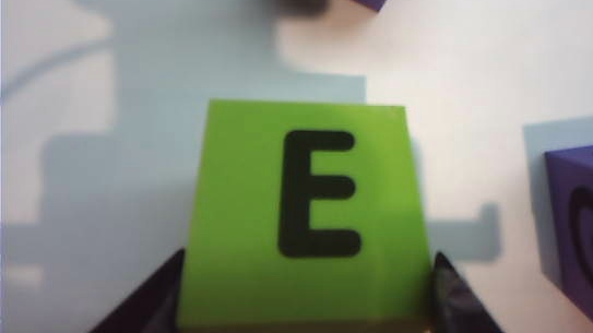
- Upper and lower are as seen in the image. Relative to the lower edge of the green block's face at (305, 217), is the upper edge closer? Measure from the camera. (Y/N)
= N
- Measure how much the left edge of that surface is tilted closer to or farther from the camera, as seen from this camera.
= 4° closer.
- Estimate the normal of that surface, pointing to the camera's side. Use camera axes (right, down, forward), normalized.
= x=0.06, y=-0.37, z=-0.93
